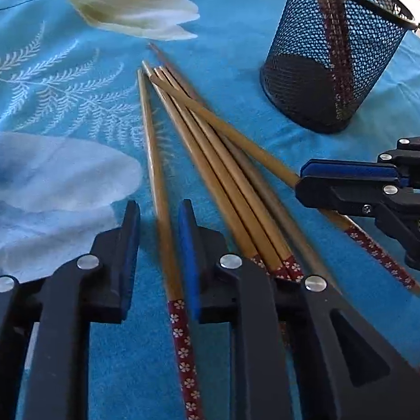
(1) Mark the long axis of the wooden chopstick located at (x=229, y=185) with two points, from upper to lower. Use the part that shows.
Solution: (x=176, y=99) and (x=278, y=273)
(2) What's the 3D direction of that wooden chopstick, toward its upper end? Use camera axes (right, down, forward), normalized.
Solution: (-0.45, -0.85, 0.28)
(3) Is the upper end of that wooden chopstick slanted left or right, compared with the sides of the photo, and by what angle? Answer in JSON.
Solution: {"direction": "left", "degrees": 30}
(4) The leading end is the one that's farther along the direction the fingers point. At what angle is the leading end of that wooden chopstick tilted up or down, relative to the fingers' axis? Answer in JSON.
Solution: {"direction": "up", "degrees": 37}
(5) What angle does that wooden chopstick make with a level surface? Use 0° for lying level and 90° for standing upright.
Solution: 2°.
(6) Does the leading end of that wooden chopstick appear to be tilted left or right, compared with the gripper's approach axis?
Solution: Left.
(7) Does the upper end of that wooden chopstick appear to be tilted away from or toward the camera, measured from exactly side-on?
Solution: Away.
